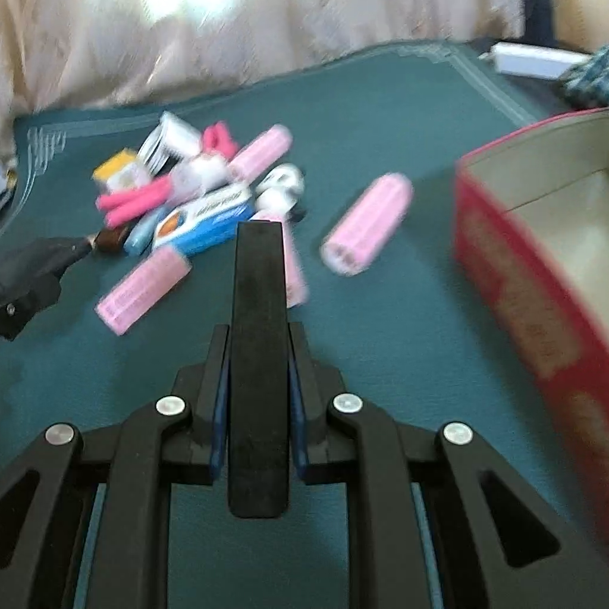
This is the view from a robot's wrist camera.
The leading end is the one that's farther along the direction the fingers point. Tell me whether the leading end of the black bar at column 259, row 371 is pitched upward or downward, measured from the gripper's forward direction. up
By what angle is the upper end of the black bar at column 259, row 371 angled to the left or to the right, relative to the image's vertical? right by 1°
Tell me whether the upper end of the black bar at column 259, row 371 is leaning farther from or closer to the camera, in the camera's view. farther
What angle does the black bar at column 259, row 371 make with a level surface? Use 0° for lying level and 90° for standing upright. 10°
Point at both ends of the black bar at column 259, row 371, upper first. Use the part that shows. column 262, row 222 and column 255, row 518
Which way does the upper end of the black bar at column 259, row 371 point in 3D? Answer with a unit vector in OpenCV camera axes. [-0.05, -0.89, 0.45]
